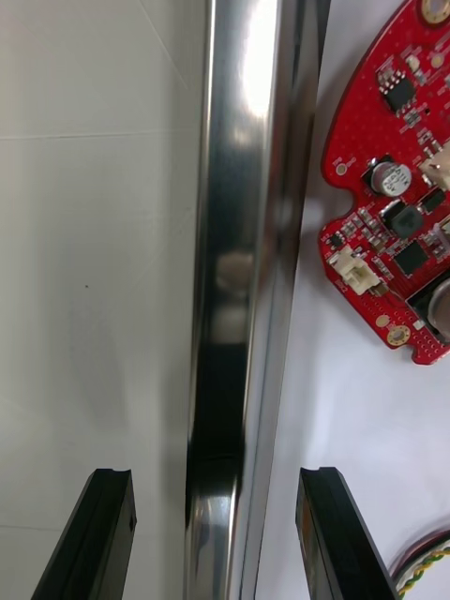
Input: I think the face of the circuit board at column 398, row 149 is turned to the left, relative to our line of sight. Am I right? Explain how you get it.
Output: Normal (right, down, forward): [0.10, 0.42, -0.90]
Result: No
